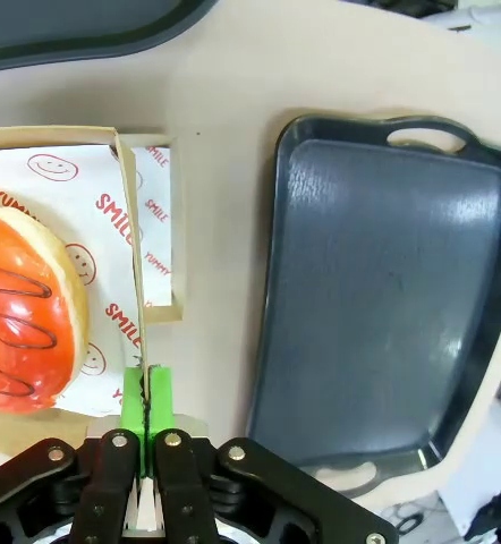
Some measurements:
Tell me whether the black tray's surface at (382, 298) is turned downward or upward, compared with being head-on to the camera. down
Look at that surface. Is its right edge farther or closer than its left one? farther
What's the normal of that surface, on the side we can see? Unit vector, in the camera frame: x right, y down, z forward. x=0.21, y=0.36, z=-0.91
